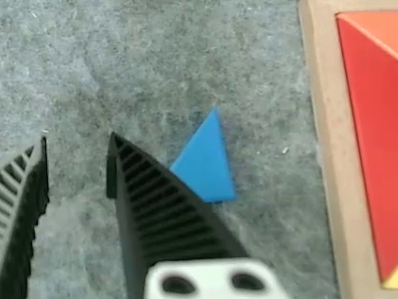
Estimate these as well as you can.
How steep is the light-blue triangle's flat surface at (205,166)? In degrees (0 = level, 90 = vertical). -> 1 degree
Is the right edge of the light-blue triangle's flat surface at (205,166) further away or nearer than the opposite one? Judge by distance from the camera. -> further away
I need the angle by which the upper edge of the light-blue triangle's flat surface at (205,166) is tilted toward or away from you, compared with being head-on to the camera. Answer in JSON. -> {"direction": "away", "degrees": 8}
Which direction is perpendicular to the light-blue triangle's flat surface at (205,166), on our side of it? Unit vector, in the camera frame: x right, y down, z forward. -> x=0.13, y=-0.17, z=-0.98
